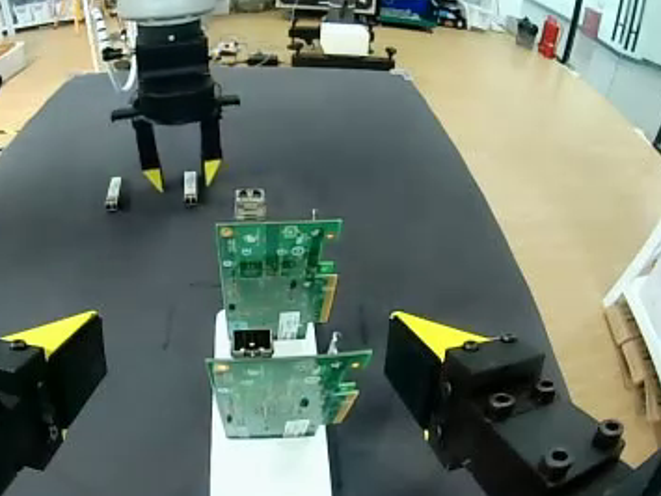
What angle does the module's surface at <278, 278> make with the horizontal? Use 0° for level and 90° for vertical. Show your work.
Normal (right, down, forward): (0.15, 0.73, -0.67)
Up: (0.12, -0.67, -0.73)
Result: 89°

